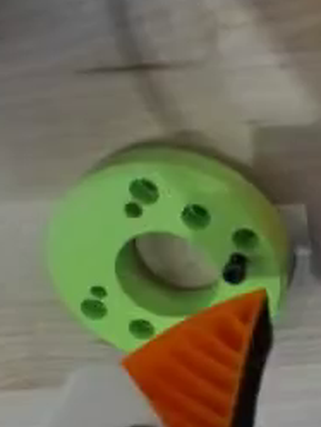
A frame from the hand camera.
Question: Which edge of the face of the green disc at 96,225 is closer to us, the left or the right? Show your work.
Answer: Normal (right, down, forward): [-0.28, 0.44, -0.85]
Result: Right

